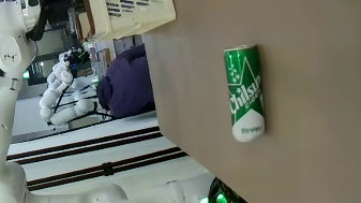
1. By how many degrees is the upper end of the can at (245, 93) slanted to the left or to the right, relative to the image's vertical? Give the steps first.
Ends: upper (240, 45); lower (248, 141)
Result: 5 degrees left
